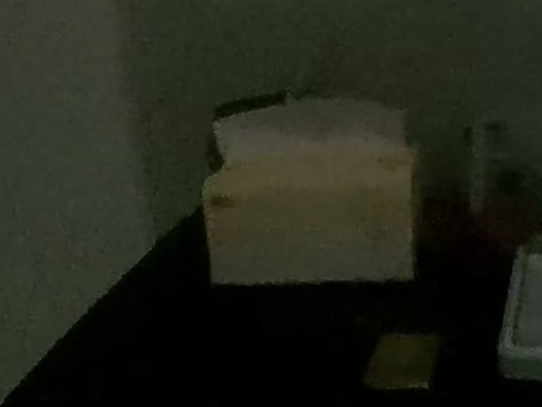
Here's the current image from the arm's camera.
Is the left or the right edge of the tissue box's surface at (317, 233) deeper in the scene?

left

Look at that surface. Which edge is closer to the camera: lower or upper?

upper

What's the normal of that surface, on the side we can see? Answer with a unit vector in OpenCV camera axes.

x=-0.21, y=0.27, z=-0.94

